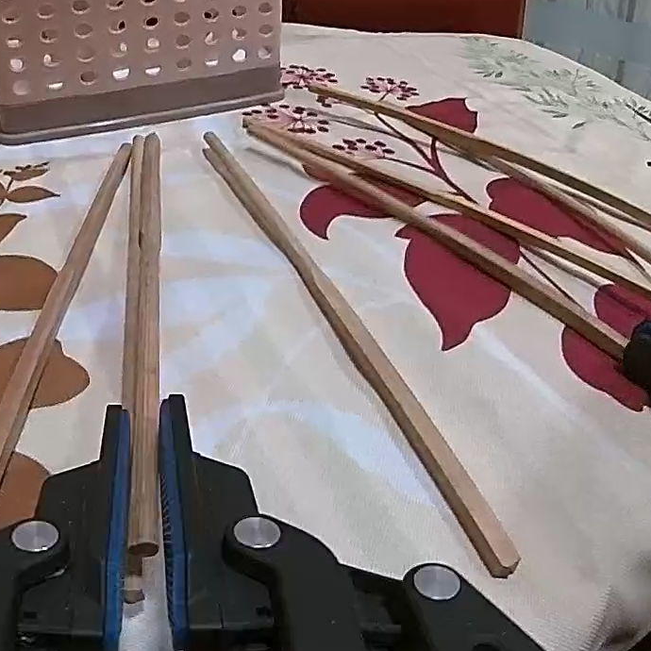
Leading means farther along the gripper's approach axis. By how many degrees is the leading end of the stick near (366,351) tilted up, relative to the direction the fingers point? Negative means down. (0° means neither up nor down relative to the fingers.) 21
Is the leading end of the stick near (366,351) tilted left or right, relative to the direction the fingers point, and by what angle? left by 13 deg
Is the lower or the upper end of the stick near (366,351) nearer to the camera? lower
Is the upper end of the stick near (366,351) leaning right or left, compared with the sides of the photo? left
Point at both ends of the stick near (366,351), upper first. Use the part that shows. (201,137) and (509,574)
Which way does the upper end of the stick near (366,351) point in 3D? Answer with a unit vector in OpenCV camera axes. x=-0.45, y=-0.64, z=0.63
